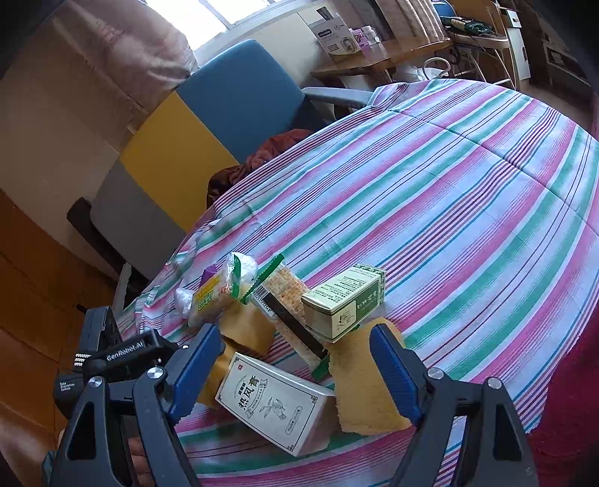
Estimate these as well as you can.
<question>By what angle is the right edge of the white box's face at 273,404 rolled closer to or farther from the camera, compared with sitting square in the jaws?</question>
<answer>31 degrees closer.</answer>
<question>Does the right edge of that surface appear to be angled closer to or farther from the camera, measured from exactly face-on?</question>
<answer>Closer.</answer>
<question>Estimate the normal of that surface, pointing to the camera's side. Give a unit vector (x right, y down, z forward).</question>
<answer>(-0.50, -0.59, -0.63)</answer>
